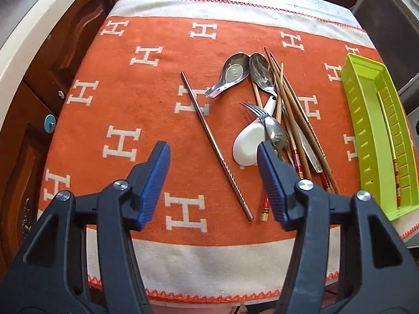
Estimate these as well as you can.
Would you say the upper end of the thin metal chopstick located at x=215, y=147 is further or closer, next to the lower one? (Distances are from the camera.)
Further

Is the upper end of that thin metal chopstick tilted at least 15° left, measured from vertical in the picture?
Yep

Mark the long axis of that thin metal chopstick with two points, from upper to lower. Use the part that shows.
x=181, y=71 and x=252, y=220

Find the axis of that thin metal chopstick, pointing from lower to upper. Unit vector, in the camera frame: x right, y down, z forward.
(-0.40, -0.89, 0.21)

